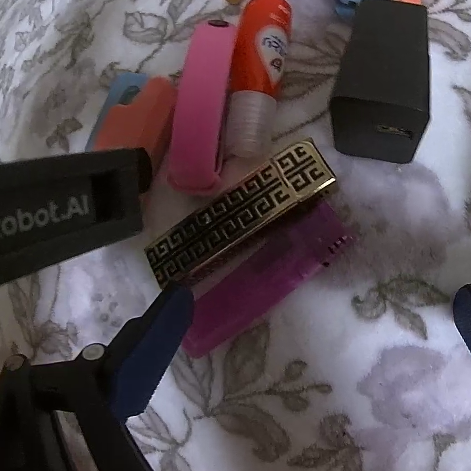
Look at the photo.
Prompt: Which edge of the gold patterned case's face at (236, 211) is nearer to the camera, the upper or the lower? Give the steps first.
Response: Normal (right, down, forward): x=-0.36, y=-0.10, z=-0.93
Result: Lower.

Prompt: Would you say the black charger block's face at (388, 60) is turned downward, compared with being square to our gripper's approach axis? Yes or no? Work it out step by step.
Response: Normal (right, down, forward): x=-0.30, y=-0.18, z=-0.94
Fingers: x=0.24, y=-0.39, z=0.89
Result: No.

